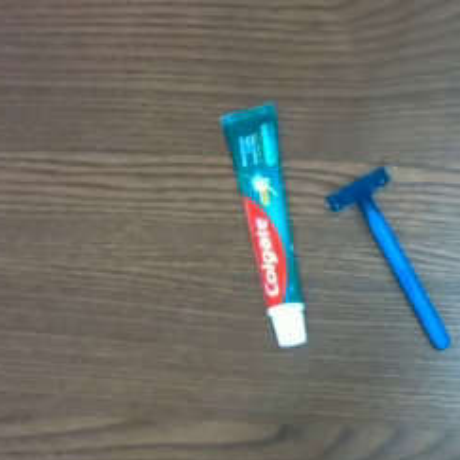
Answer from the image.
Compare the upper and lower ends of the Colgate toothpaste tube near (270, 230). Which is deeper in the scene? the upper end
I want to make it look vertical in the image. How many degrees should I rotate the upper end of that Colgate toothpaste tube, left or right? turn it 12° right
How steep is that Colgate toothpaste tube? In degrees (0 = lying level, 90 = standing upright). 5°
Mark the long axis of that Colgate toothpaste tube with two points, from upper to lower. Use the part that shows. (244, 107) and (295, 345)
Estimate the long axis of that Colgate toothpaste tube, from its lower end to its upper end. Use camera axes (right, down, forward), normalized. [-0.16, -0.92, 0.36]
